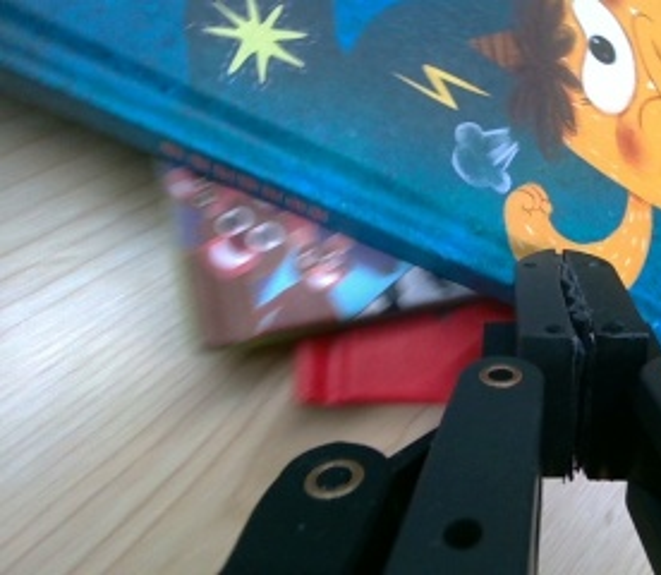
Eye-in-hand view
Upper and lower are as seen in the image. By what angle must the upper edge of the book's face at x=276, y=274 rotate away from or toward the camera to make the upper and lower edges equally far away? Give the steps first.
Normal (right, down, forward): (0.12, -0.27, -0.96)
Result: turn it toward the camera by 17 degrees

